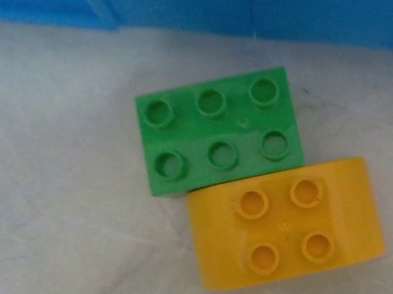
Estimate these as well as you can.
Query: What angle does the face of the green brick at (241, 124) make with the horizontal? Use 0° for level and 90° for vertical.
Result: 4°
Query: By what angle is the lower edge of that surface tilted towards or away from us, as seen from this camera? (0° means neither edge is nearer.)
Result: Towards us by 11°
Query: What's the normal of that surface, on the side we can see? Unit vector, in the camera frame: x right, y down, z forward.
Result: (-0.19, -0.12, -0.97)
